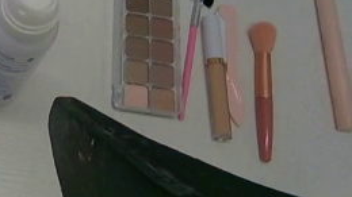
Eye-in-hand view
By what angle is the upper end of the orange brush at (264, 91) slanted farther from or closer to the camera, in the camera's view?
farther by 21 degrees

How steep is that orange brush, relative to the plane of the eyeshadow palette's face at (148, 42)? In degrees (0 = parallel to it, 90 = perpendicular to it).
1 degree

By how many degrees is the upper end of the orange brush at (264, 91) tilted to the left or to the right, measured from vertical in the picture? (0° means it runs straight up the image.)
left by 2 degrees

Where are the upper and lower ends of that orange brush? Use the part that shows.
(262, 22) and (266, 162)

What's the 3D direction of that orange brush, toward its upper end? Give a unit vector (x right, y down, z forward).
(0.05, -0.94, 0.34)

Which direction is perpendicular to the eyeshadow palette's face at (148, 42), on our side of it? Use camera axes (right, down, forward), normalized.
(0.41, -0.28, -0.87)

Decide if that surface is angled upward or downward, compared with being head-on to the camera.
up

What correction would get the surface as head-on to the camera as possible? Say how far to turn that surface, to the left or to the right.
turn it left by 23 degrees

